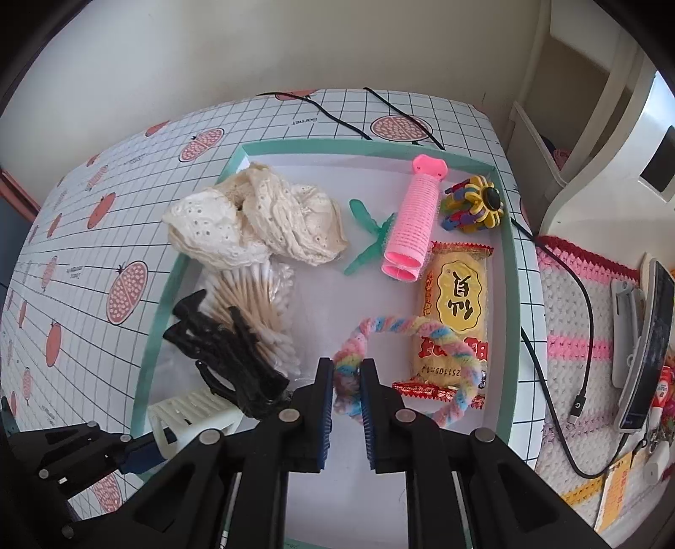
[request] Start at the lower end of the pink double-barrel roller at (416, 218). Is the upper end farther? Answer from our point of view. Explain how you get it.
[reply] Ends: upper (433, 157); lower (397, 279)
Axis, lower to upper (right, down, forward): x=0.38, y=-0.78, z=0.49
Result: Yes
